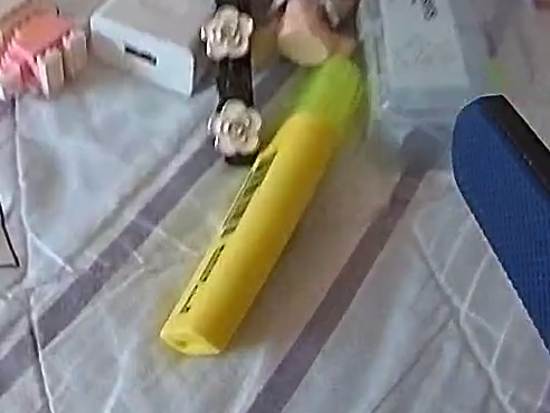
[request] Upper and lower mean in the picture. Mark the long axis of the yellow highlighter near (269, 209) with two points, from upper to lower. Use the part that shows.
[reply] (346, 58) and (184, 354)
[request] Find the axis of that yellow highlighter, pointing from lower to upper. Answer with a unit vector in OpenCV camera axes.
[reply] x=0.40, y=-0.79, z=0.46
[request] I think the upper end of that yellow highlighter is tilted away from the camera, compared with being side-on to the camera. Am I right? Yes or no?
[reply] Yes
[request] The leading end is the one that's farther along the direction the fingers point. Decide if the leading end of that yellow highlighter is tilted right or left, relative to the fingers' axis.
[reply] Right
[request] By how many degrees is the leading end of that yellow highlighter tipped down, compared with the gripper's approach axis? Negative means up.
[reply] -23
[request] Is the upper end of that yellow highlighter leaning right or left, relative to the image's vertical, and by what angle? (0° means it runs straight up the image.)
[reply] Right by 29°
